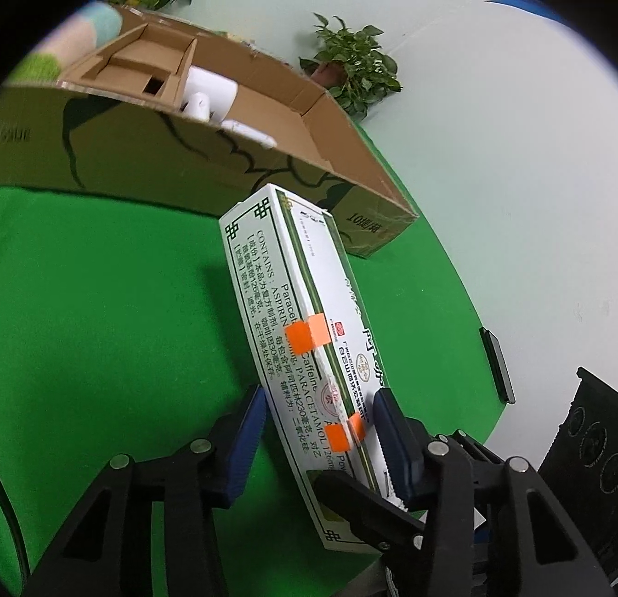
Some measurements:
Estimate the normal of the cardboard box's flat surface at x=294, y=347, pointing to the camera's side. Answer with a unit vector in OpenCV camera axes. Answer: [-0.54, 0.00, -0.84]
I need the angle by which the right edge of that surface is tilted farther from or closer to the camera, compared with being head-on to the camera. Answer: Closer to the camera by 36 degrees
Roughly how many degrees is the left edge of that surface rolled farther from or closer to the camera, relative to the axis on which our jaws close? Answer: Farther from the camera by 31 degrees
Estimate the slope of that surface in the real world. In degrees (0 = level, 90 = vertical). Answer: 80 degrees
